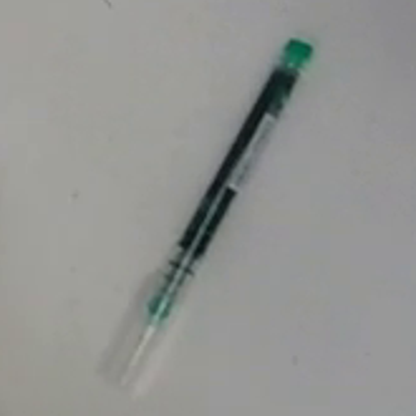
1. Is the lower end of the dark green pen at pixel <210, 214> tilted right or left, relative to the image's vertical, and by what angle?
29 degrees left
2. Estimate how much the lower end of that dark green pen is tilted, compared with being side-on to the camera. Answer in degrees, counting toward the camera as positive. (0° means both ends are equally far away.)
3
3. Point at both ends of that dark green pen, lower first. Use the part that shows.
<118, 380> and <305, 41>
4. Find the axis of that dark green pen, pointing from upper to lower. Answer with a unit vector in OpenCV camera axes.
x=-0.46, y=0.89, z=-0.06
